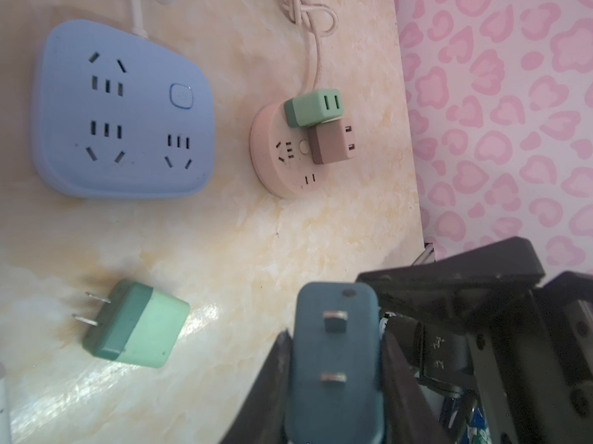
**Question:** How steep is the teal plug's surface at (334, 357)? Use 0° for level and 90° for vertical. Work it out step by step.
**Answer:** Normal (right, down, forward): x=-0.12, y=-0.52, z=-0.84
Up: x=0.73, y=0.00, z=-0.69
Result: 60 degrees

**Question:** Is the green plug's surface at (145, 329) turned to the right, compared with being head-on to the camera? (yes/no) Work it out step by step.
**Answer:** Normal (right, down, forward): x=0.75, y=0.03, z=-0.66
Result: yes

